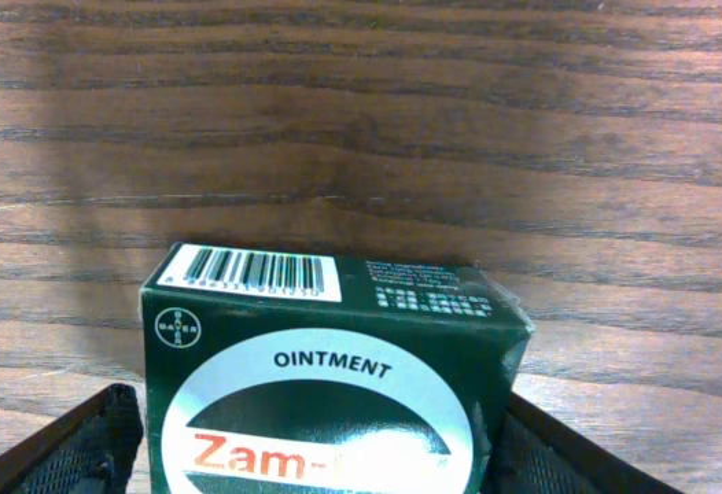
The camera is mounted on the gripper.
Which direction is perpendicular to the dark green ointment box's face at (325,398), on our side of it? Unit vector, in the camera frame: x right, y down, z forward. [0.11, 0.25, -0.96]
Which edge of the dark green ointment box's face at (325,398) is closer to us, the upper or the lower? upper
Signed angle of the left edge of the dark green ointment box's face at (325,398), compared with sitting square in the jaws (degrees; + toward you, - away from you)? -2
